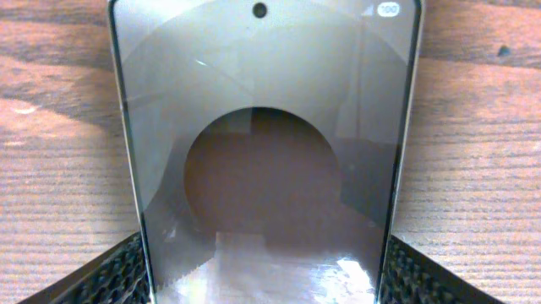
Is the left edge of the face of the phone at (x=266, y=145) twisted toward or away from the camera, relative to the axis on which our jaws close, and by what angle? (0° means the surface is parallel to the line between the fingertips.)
1 degree away

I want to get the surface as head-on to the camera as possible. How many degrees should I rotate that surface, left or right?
turn it 2 degrees right

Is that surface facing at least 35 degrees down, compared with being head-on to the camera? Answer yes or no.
no

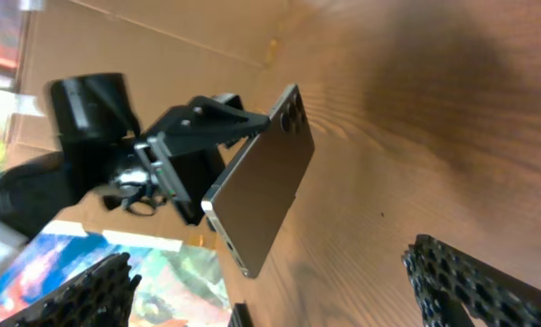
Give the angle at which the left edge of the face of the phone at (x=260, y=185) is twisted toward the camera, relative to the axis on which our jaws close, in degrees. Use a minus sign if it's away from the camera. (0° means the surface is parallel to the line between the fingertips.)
60

